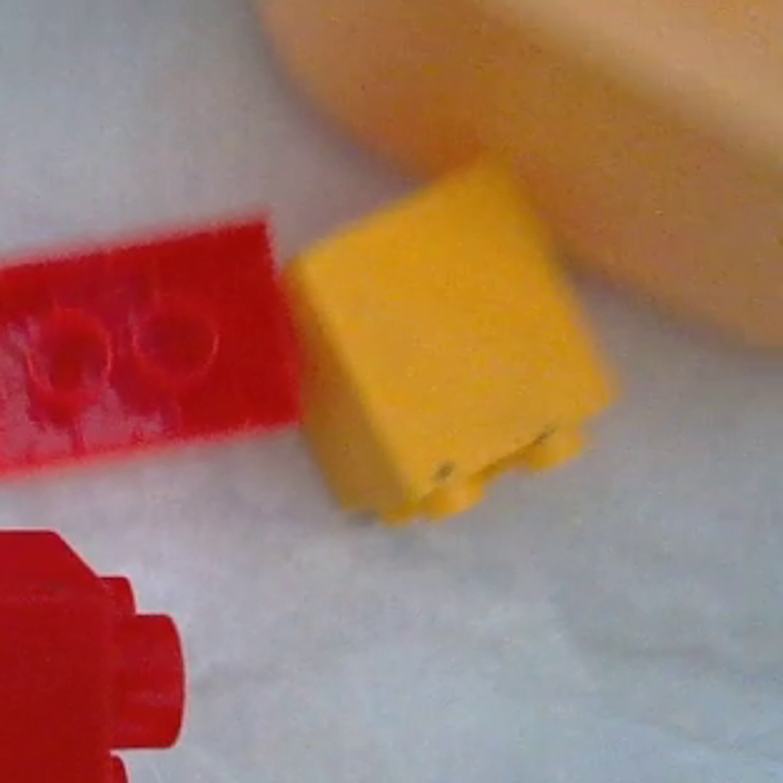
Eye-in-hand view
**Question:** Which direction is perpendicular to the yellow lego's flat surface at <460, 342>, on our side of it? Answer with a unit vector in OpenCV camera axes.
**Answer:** [0.33, -0.15, -0.93]

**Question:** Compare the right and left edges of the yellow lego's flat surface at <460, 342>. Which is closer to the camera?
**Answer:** Left

